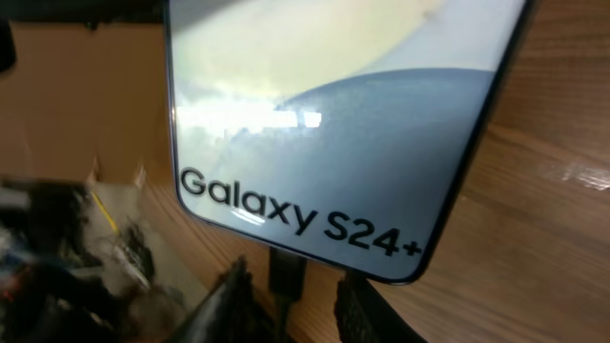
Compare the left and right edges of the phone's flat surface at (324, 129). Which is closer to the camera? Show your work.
Normal (right, down, forward): [-0.29, 0.37, -0.88]
Result: right
